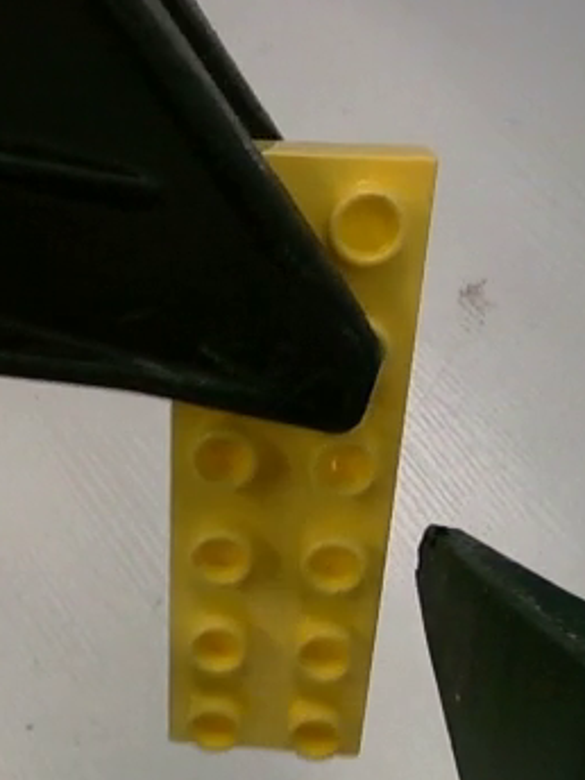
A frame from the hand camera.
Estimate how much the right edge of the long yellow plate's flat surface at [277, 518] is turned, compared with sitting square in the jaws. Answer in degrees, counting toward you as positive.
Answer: 5
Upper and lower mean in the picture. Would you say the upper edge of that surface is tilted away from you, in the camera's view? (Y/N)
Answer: N
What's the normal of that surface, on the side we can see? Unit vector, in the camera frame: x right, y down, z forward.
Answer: x=0.01, y=0.33, z=-0.94
